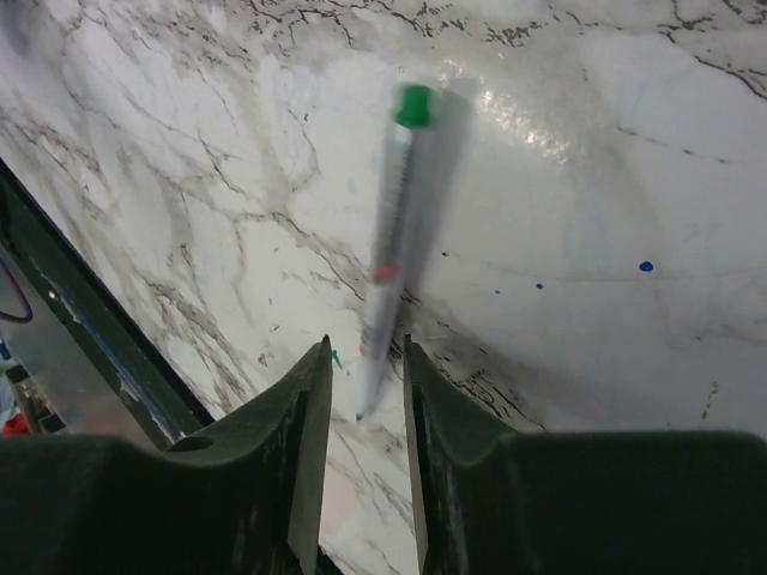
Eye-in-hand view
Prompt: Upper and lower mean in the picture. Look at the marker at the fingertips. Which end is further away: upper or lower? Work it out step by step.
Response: Ends: upper (414, 84); lower (365, 422)
Axis, lower to upper (right, down, forward): x=0.12, y=-0.81, z=-0.58
Result: lower

